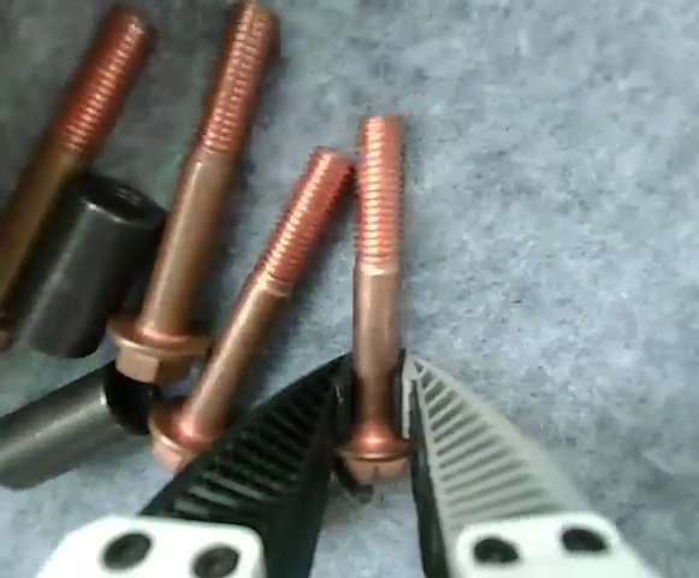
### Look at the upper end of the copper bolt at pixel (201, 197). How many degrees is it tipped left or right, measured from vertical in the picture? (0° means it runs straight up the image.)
Right by 18°.

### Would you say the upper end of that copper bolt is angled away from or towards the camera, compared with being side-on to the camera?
Towards.

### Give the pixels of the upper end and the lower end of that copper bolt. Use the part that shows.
(262, 6) and (141, 381)

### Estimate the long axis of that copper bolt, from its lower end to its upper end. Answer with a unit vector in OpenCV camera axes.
(0.35, -0.91, -0.20)

